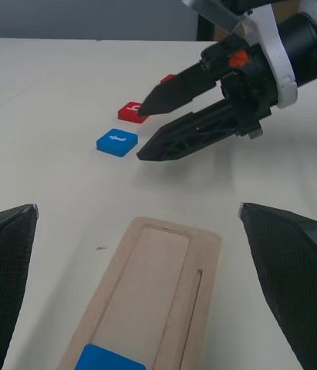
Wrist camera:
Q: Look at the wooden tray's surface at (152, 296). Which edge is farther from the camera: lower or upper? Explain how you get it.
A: Normal (right, down, forward): x=-0.01, y=-0.80, z=-0.60
Result: Upper
